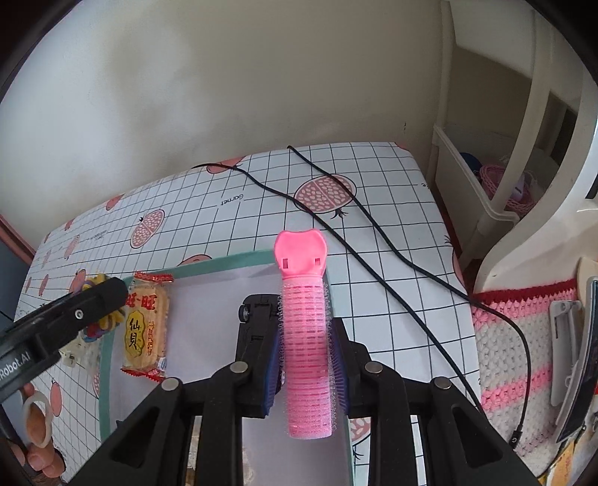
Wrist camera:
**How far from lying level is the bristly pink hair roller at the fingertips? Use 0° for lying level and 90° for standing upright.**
18 deg

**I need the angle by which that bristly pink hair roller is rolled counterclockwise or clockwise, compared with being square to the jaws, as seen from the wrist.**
counterclockwise by 3 deg

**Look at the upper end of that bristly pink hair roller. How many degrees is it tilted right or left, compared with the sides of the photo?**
left by 2 deg

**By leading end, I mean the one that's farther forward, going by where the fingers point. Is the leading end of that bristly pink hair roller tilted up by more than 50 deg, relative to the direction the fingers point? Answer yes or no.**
yes

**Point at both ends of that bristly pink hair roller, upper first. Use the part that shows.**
302,229 and 310,438

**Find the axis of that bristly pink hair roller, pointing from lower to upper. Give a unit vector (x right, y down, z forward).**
[-0.03, -0.95, 0.31]

